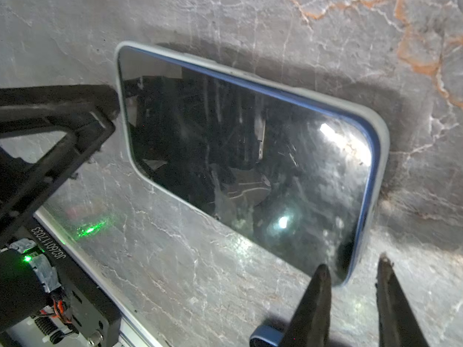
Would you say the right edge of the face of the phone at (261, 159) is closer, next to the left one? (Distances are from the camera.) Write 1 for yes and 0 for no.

1

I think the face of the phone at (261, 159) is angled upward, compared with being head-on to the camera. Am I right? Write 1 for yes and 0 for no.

0

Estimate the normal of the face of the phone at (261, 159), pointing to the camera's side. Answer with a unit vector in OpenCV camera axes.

(-0.72, 0.36, -0.59)

